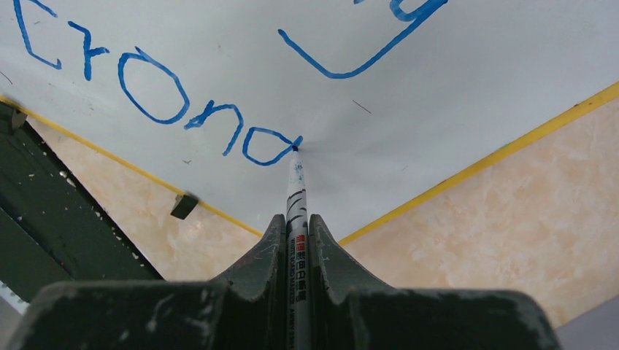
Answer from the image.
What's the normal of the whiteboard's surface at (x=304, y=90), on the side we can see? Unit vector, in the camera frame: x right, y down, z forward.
(-0.27, 0.74, -0.62)
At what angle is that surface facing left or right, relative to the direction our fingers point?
left by 16 degrees
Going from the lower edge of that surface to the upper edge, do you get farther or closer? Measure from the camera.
closer
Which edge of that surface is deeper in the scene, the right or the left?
left
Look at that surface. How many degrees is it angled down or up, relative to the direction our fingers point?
down by 1 degree
